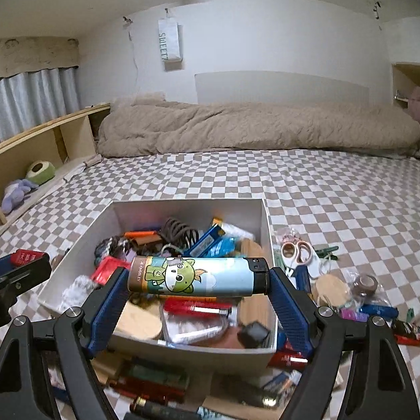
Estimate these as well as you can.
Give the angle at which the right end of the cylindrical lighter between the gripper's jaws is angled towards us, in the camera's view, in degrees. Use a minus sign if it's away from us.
5
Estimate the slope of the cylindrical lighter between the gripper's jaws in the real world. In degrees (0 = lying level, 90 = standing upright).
2°
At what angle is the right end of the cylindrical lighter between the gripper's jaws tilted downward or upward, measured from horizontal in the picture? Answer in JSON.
{"direction": "down", "degrees": 1}
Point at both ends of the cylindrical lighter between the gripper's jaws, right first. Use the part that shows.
269,276 and 128,273
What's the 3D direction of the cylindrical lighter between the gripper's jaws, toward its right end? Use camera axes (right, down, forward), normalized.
[1.00, -0.01, -0.02]
